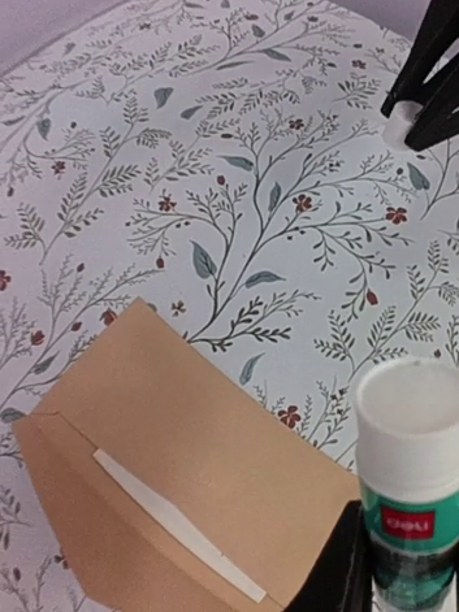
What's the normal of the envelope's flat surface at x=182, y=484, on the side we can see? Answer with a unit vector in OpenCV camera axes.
(-0.05, -0.43, -0.90)
